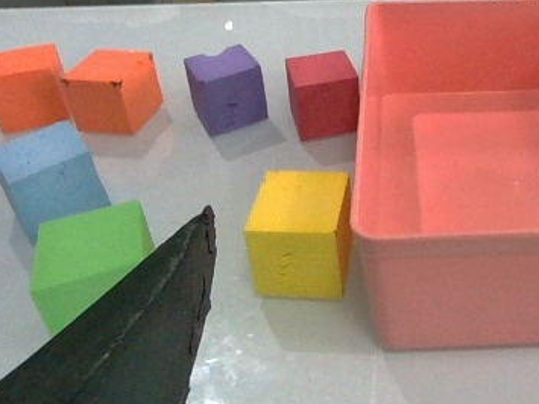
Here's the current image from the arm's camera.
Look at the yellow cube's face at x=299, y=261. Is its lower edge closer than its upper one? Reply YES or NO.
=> NO
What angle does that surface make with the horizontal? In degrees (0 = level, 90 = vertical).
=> 90°
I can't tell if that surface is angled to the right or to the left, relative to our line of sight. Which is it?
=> Left
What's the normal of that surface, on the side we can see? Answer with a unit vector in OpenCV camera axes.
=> (-0.24, 0.66, -0.71)
